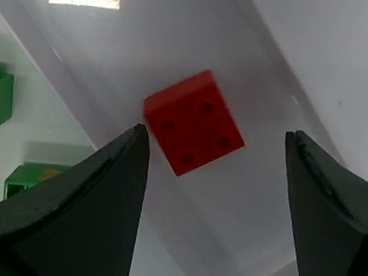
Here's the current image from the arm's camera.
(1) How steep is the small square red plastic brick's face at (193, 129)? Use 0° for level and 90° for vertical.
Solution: 4°.
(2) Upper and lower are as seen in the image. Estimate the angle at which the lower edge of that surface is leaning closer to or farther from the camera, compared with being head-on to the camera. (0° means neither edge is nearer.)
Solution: 15° farther.
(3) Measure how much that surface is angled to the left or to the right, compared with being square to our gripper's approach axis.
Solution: 8° right.
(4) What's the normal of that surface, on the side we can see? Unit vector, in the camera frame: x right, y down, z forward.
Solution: (-0.01, 0.28, -0.96)
